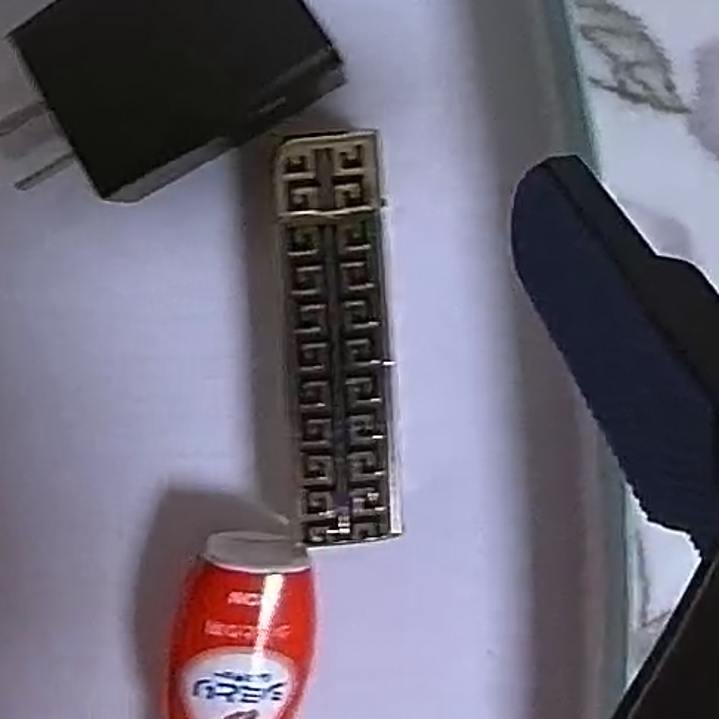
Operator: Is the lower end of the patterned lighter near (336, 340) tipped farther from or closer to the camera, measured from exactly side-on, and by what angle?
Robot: farther from the camera by 7°
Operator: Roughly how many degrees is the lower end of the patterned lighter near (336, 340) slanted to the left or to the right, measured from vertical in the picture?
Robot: to the right by 5°
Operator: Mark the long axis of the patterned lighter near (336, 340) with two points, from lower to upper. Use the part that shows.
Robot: (349, 543) and (317, 134)
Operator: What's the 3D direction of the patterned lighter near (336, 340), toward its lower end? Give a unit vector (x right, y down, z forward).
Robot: (0.09, 0.99, 0.13)
